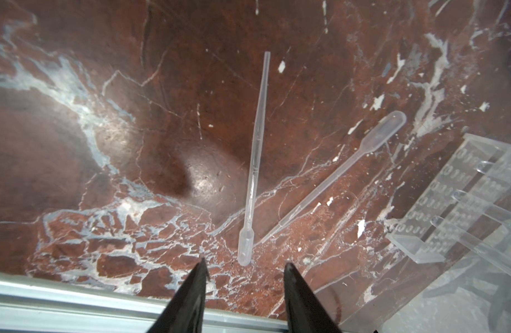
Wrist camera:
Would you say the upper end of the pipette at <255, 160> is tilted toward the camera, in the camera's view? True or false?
True.
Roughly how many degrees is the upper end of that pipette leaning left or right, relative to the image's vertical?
6 deg right.
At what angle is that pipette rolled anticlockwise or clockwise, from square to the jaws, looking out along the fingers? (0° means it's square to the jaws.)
4 deg clockwise.
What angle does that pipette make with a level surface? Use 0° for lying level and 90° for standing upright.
0 deg.
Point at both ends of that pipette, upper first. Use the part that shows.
<267, 51> and <243, 265>
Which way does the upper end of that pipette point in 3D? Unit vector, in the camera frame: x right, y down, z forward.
[0.11, -0.88, -0.45]
